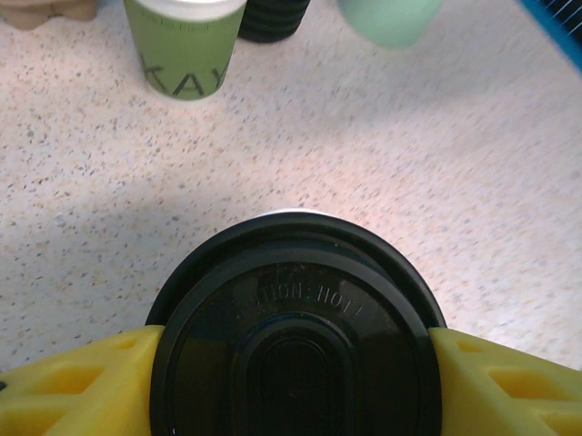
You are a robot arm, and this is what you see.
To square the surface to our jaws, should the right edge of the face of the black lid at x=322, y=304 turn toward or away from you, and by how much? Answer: turn it 2° toward me
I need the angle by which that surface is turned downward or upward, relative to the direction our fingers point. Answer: 31° upward
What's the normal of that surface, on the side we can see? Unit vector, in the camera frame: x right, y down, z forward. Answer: (0.02, -0.07, -1.00)
